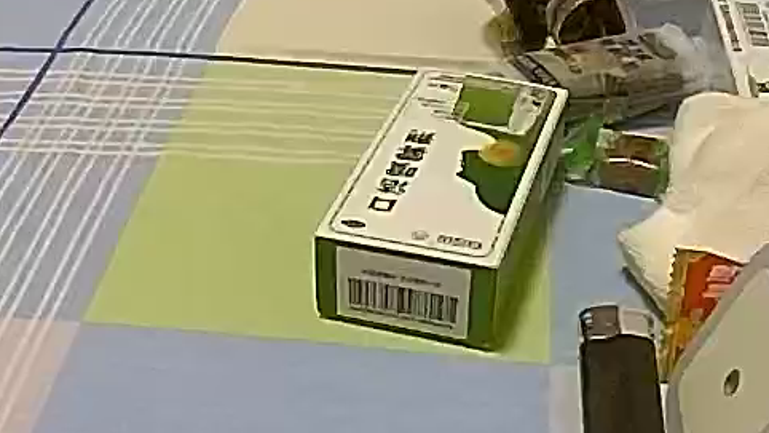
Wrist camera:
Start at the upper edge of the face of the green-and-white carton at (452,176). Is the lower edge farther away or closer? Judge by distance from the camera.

Closer

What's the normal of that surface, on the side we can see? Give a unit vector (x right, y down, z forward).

(0.01, -0.82, -0.57)

